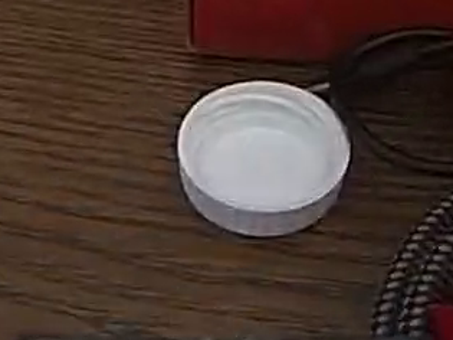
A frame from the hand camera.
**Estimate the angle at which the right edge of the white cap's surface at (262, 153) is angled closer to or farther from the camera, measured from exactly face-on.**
farther by 3°

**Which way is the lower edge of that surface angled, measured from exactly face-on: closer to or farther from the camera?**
closer

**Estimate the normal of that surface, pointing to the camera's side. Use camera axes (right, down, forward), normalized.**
(0.02, -0.59, -0.81)

